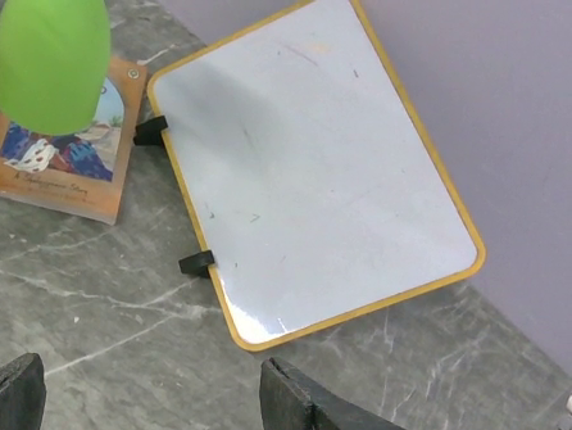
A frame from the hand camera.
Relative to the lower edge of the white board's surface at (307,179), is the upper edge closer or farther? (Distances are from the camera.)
farther

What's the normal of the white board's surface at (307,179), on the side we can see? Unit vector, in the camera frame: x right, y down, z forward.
x=-0.08, y=-0.34, z=-0.94

